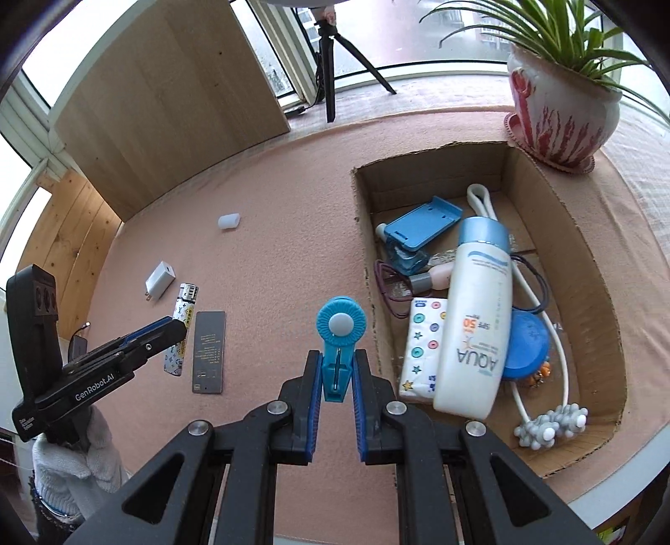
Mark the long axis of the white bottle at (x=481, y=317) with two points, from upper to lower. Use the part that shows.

(x=484, y=216) and (x=462, y=416)

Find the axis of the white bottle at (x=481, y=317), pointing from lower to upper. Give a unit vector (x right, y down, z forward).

(0.32, -0.85, 0.42)

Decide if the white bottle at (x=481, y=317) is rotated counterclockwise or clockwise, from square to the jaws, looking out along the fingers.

CW

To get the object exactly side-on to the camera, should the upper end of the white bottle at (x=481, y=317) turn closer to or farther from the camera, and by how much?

turn it closer to the camera by 26°

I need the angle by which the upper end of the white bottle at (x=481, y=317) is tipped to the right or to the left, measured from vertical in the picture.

right by 6°

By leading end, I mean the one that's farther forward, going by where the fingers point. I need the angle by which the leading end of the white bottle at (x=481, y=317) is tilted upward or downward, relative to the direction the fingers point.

up by 53°

